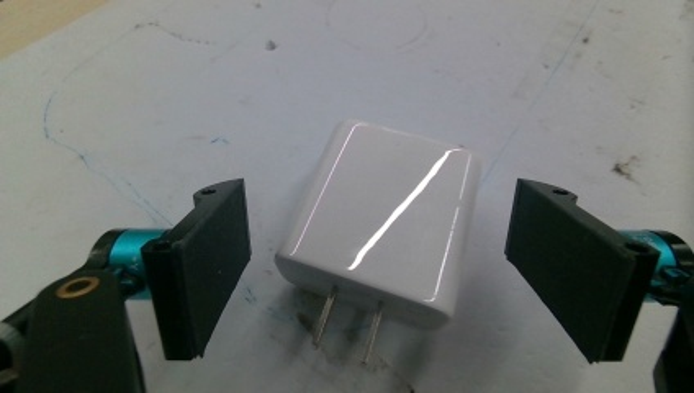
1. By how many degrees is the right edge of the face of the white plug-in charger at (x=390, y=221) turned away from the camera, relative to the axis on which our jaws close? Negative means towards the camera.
0
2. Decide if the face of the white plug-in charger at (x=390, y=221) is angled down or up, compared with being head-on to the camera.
up
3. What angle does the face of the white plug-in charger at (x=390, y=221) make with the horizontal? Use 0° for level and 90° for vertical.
1 degree
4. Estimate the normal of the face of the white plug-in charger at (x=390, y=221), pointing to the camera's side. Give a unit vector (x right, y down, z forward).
x=0.00, y=-0.49, z=-0.87
